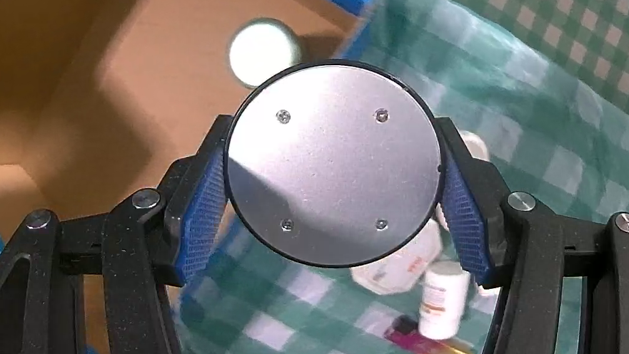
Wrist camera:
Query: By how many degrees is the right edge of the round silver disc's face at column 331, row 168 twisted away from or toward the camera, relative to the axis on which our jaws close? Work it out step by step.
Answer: Normal (right, down, forward): [-0.06, 0.28, -0.96]
Line between the fingertips: [1.00, 0.01, -0.04]
Result: Toward the camera by 1°.
